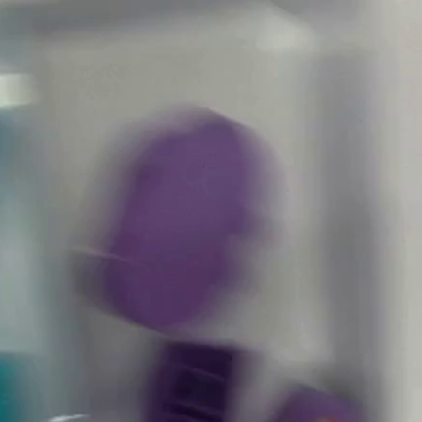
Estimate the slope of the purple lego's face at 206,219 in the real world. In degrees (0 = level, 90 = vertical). 2°
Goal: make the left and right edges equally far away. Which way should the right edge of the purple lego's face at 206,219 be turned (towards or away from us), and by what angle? turn it towards us by 21°
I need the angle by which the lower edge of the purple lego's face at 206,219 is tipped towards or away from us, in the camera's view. 0°
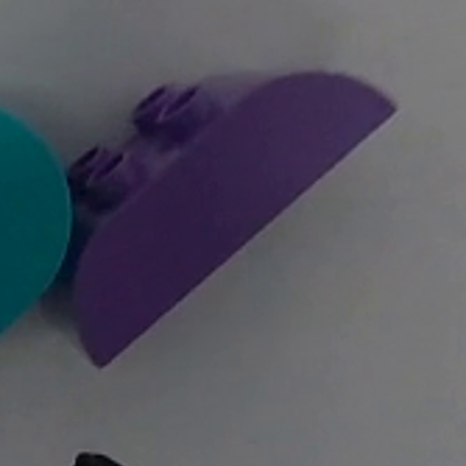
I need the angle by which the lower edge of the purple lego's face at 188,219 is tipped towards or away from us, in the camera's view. away by 6°
